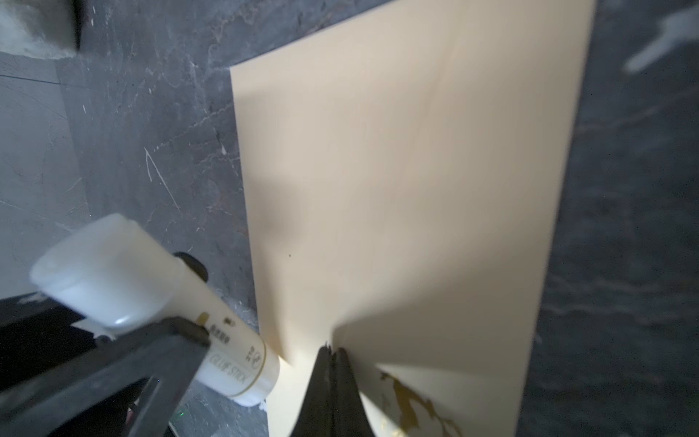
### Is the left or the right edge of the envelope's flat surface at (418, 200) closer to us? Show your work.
Normal (right, down, forward): x=-0.56, y=0.19, z=-0.81
Result: the right edge

